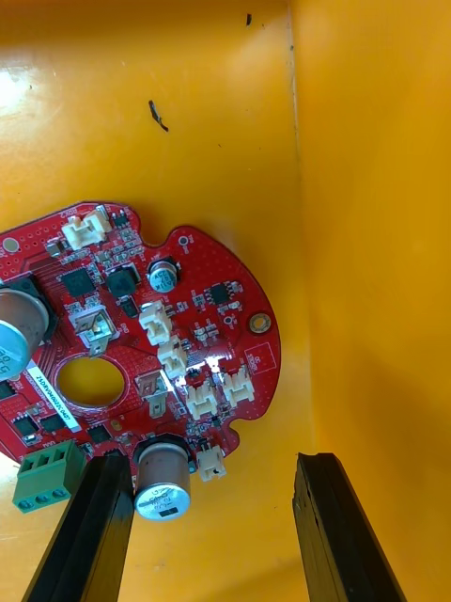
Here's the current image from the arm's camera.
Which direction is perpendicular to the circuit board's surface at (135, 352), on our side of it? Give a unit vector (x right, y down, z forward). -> (0.13, 0.44, -0.89)
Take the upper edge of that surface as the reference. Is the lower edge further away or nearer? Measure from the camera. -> further away
